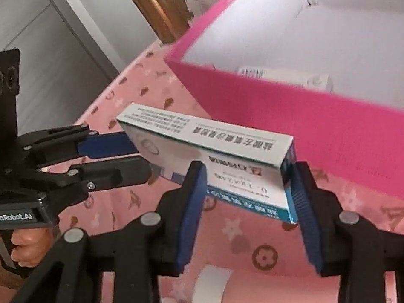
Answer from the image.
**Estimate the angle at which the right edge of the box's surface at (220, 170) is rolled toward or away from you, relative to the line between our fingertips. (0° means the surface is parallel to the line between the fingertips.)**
Toward by 27 deg.

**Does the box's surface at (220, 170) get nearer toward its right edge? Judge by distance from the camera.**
Yes.

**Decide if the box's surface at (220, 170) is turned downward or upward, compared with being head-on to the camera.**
Down.

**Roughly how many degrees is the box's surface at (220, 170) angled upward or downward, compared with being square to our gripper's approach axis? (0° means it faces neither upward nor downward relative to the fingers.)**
Down by 27 deg.

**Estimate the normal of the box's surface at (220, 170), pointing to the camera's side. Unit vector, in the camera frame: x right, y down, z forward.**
x=-0.54, y=0.70, z=-0.46

